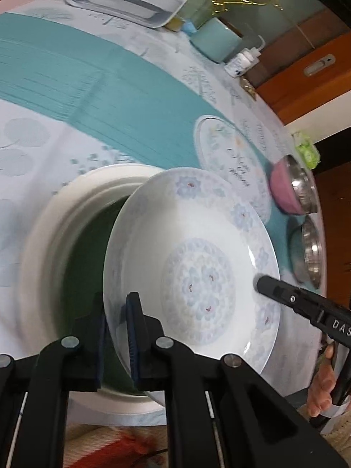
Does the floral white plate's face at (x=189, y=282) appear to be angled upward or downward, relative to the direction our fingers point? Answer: Up.
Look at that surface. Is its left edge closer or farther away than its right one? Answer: Closer.
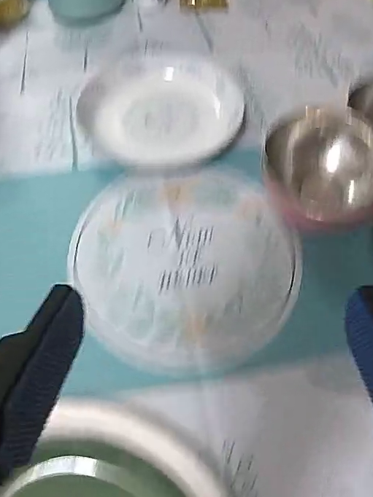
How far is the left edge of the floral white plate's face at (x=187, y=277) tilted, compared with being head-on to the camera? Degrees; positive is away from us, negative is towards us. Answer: -1
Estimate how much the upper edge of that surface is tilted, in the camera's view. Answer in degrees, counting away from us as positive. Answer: 26
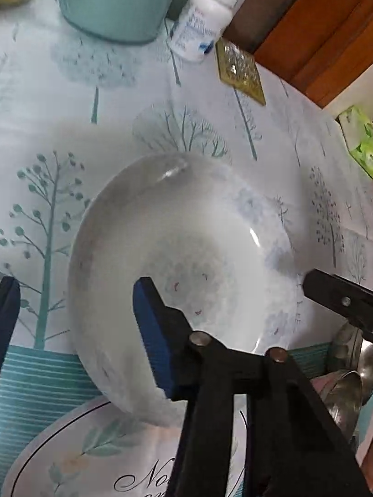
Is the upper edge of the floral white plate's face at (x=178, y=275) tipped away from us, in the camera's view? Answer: Yes.
